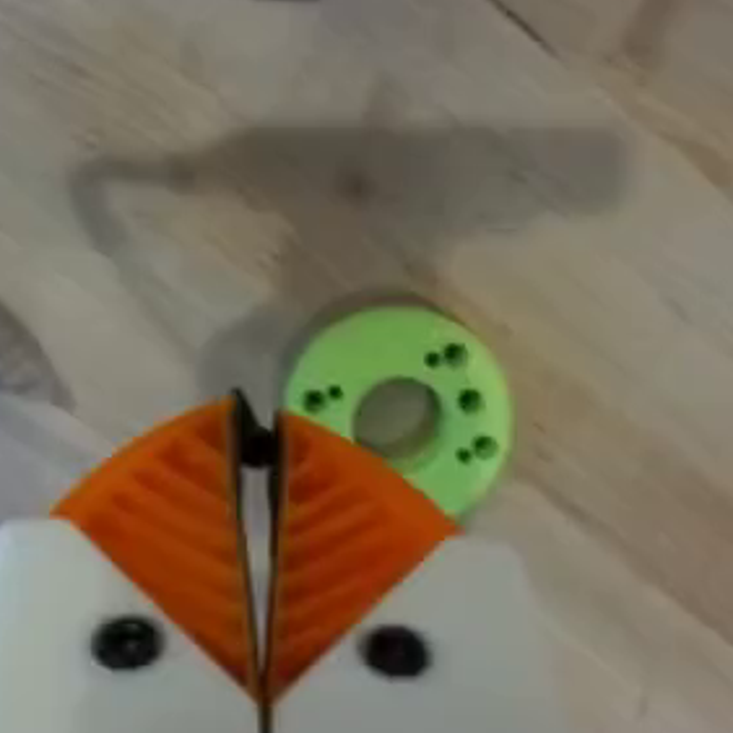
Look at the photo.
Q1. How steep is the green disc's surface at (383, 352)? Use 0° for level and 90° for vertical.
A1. 1°

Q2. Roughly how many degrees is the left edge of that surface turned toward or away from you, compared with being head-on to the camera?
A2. 8° toward

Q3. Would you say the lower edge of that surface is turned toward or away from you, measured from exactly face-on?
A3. away

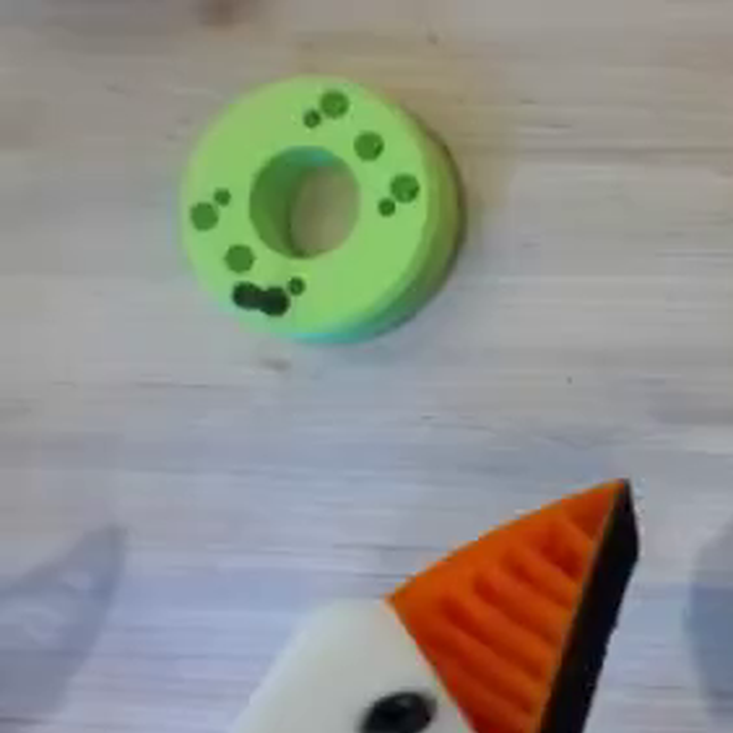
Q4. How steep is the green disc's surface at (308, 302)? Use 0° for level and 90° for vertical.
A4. 0°

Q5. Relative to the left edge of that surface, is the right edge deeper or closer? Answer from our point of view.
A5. closer

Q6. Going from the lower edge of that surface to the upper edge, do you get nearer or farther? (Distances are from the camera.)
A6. farther

